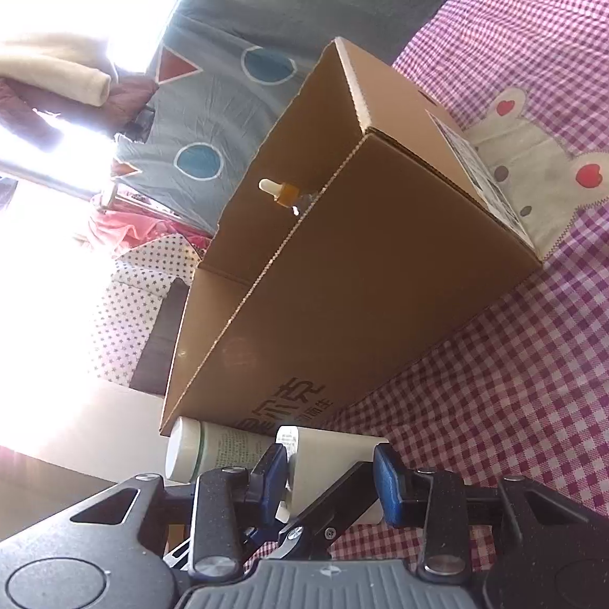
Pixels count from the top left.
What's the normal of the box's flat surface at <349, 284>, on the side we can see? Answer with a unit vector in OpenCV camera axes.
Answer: (0.00, 0.75, -0.66)
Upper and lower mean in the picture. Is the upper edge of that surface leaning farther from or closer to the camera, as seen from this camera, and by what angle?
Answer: 46 degrees closer to the camera
